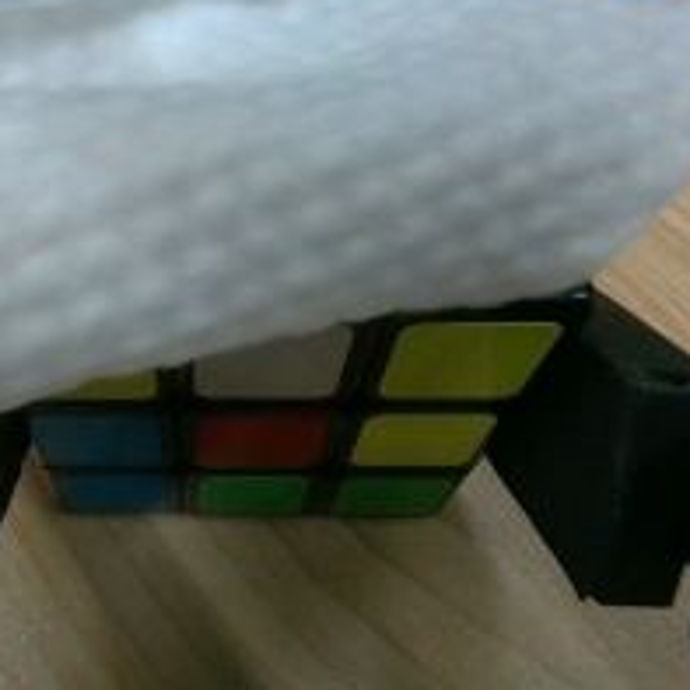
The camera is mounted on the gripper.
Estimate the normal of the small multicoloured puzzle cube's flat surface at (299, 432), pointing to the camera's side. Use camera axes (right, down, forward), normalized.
[0.13, 0.80, -0.59]

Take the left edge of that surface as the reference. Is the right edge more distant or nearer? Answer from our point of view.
more distant

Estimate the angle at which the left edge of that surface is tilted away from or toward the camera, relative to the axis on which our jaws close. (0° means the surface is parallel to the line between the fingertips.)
0°

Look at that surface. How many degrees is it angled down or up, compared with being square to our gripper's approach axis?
down by 29°

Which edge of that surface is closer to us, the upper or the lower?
the upper edge

